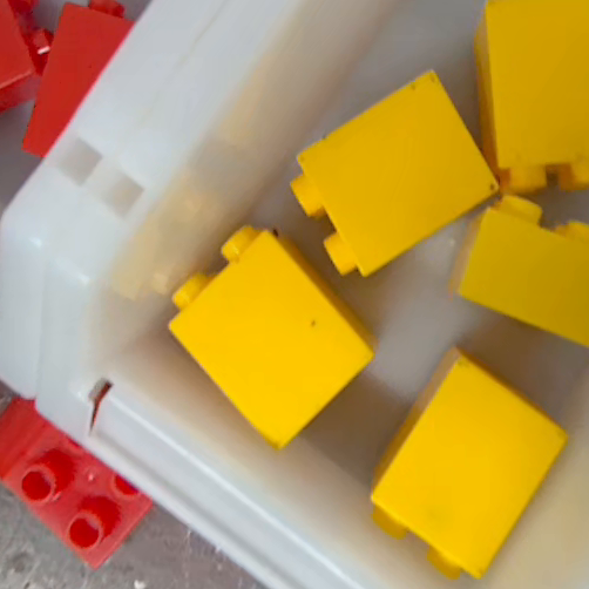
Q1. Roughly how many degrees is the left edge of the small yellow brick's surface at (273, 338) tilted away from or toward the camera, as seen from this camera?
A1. 9° away.

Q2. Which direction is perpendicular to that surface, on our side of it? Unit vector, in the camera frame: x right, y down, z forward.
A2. (-0.14, 0.04, -0.99)

